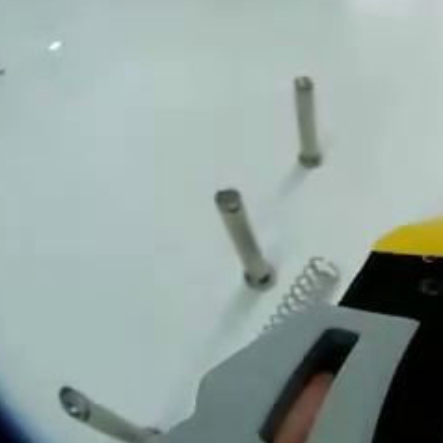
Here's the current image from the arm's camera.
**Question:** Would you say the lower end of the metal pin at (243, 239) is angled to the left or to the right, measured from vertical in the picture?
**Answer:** Right

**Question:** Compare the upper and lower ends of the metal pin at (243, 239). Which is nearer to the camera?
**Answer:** Upper

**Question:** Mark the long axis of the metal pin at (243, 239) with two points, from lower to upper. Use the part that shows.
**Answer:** (265, 287) and (225, 189)

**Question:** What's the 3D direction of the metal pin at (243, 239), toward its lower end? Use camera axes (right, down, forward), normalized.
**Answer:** x=0.23, y=0.62, z=0.75

